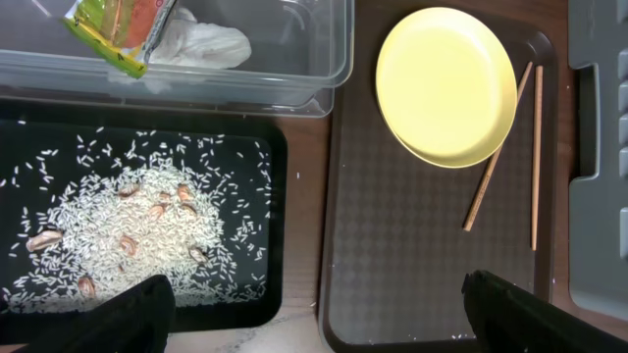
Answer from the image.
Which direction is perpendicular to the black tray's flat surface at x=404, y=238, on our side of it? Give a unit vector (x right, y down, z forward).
x=0.24, y=-0.05, z=-0.97

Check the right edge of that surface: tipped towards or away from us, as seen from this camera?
Away

